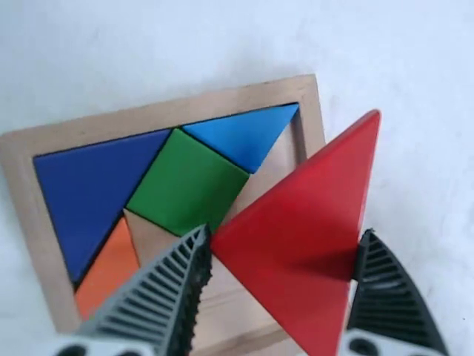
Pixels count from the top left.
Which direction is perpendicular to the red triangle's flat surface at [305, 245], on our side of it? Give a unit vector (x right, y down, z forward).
x=0.00, y=0.27, z=-0.96
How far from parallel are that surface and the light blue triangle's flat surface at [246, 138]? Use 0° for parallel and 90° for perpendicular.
17°
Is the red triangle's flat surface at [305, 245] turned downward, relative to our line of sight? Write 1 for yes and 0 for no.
1
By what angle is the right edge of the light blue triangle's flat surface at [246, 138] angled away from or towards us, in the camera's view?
away by 15°
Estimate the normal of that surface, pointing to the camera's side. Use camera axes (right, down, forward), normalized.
x=0.22, y=0.08, z=-0.97
